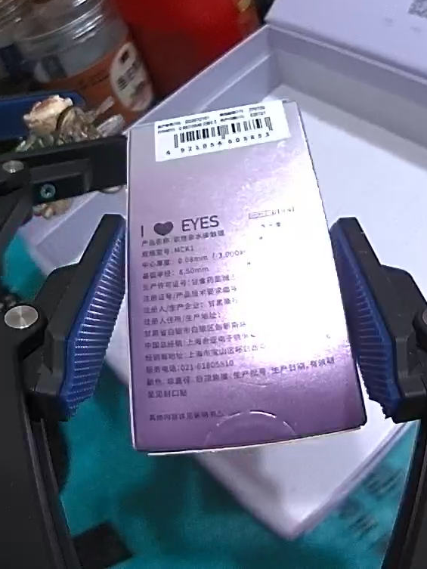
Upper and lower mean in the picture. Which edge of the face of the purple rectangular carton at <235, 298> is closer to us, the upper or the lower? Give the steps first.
Normal (right, down, forward): (-0.13, -0.28, -0.95)
Result: The lower edge.
